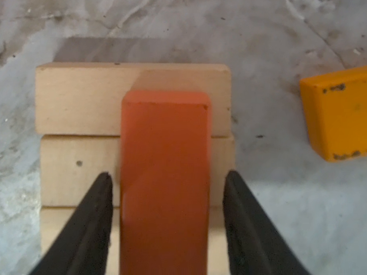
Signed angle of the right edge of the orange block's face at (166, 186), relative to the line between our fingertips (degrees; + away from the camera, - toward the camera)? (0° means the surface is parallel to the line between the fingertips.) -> -2
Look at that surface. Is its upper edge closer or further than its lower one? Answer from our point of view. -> closer
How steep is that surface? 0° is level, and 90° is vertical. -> 3°
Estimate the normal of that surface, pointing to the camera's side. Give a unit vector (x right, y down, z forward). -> [0.02, 0.32, -0.95]
